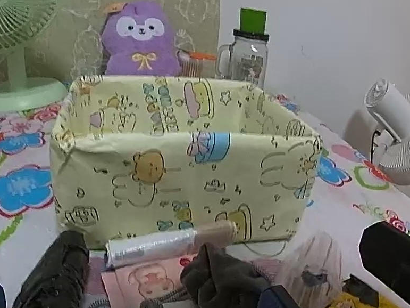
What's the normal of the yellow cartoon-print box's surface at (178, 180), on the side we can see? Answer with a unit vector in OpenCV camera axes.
[0.26, 0.49, -0.83]
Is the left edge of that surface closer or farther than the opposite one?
closer
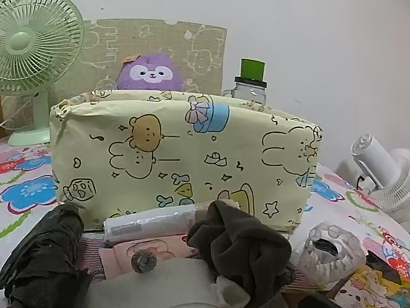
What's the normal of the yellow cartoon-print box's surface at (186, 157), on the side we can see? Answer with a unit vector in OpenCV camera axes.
[0.24, 0.32, -0.91]
